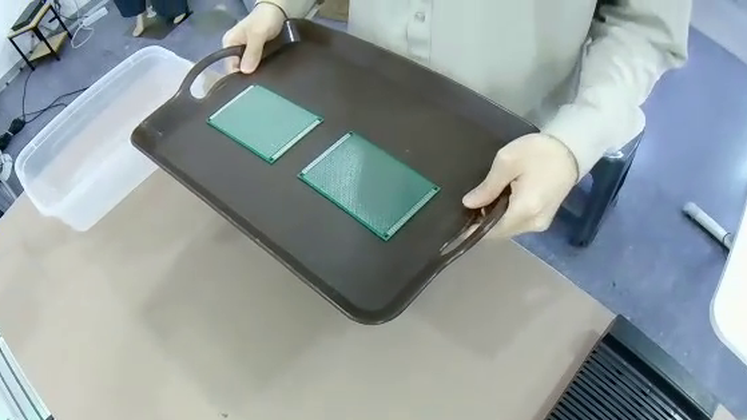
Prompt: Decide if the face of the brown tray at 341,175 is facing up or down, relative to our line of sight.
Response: up

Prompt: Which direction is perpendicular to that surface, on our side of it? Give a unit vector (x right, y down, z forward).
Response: x=-0.04, y=-0.57, z=-0.82

